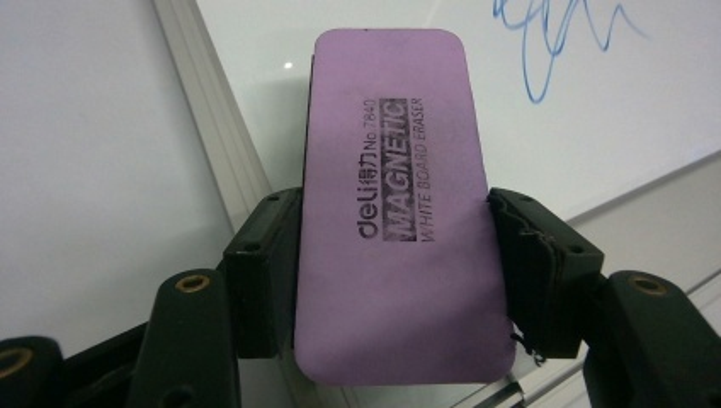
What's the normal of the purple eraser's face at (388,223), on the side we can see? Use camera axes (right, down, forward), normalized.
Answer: x=0.03, y=-0.39, z=-0.92
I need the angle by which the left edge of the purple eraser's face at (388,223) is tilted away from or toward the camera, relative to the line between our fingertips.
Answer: 2° toward
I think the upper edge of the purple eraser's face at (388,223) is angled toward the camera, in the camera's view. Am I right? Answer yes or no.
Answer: No
